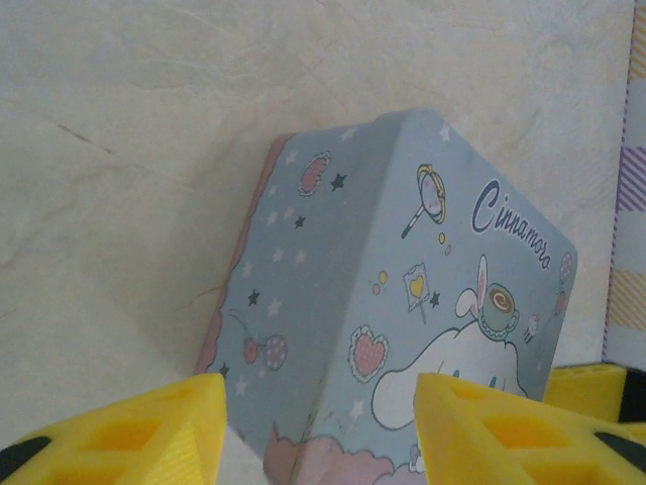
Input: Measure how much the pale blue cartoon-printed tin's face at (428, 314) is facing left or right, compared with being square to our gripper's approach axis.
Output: 40° right
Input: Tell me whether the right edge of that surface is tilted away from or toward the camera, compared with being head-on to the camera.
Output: Away
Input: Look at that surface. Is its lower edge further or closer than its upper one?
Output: Further
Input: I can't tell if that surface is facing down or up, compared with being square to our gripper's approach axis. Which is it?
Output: Up
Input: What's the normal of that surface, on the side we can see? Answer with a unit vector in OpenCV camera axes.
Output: (0.64, 0.11, -0.76)
